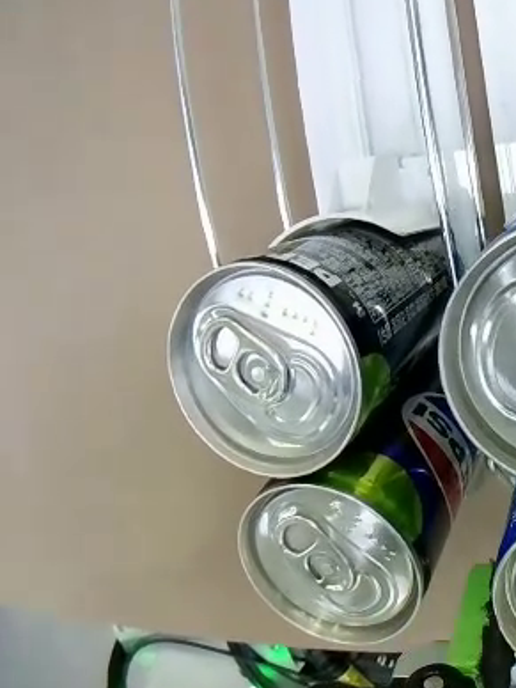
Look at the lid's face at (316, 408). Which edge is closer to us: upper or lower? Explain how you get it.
Normal (right, down, forward): [-0.49, 0.22, -0.85]
Result: Upper.
